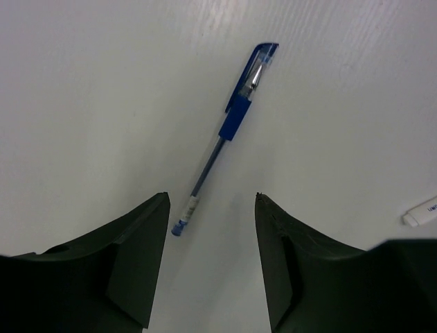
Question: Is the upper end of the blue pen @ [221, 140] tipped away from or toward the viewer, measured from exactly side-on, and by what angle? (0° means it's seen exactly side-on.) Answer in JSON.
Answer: {"direction": "toward", "degrees": 17}

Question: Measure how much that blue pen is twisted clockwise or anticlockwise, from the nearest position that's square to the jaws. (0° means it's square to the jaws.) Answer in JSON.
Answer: {"direction": "clockwise", "degrees": 28}

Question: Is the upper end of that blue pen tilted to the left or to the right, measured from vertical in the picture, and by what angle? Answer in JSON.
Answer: {"direction": "right", "degrees": 26}

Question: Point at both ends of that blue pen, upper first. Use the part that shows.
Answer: [269, 40] and [176, 235]

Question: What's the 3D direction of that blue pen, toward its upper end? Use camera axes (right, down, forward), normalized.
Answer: (0.42, -0.84, -0.34)

